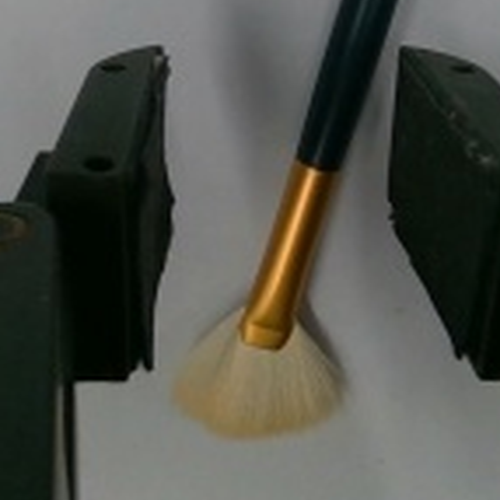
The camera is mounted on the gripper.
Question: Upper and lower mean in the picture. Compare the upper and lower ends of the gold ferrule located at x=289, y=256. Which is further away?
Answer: Lower

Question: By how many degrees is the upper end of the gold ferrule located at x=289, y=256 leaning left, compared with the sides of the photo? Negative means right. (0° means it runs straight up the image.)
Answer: -17

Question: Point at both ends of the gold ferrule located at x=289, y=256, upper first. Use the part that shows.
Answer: x=316, y=167 and x=261, y=348

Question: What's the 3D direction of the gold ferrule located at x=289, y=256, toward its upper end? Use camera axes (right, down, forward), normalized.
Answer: (0.24, -0.84, -0.49)

